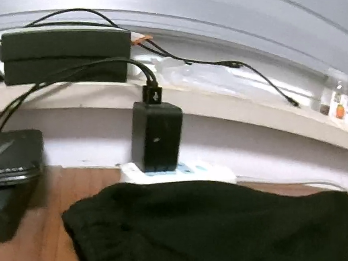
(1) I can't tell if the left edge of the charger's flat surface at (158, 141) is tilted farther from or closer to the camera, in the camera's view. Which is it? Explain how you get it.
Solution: Normal (right, down, forward): x=0.36, y=0.27, z=-0.89
Result: closer
